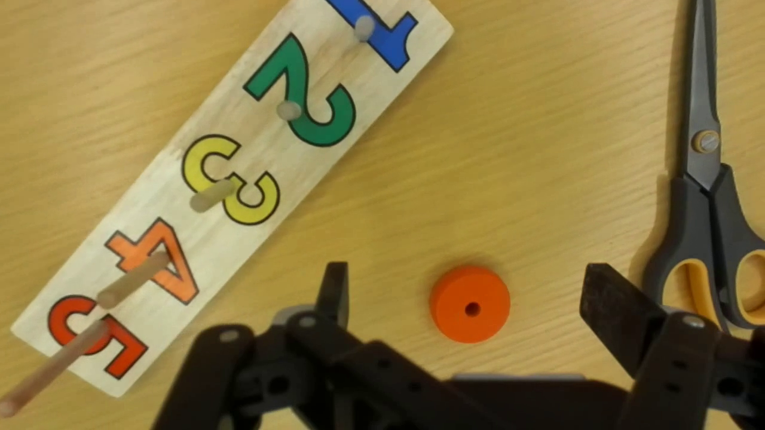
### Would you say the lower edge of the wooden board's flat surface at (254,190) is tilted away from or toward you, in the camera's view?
away

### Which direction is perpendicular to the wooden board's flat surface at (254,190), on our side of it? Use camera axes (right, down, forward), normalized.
(0.09, 0.23, -0.97)

